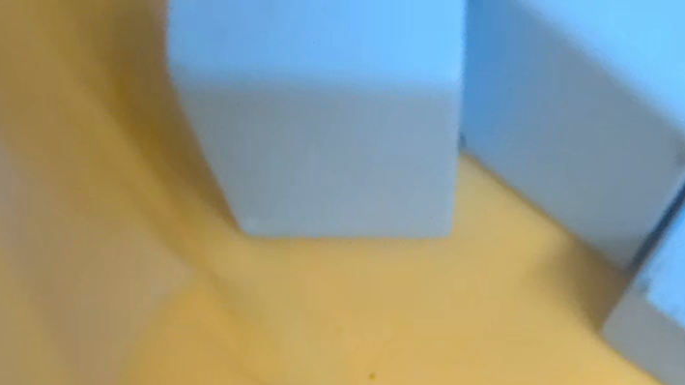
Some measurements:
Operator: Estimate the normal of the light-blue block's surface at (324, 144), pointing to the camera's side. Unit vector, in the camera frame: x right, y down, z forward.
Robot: [-0.02, 0.86, -0.52]
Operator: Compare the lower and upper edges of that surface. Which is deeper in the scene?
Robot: Lower
